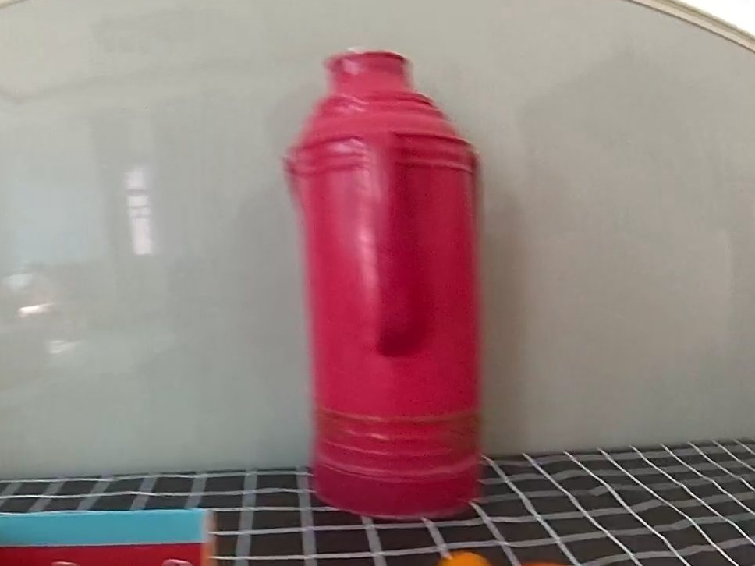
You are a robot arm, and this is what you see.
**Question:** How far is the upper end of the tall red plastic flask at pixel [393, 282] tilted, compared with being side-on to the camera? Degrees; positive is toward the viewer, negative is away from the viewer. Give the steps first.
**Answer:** Ends: upper [369, 51]; lower [391, 517]
Axis, lower to upper (right, down, forward): x=-0.02, y=-1.00, z=-0.08
Result: 6

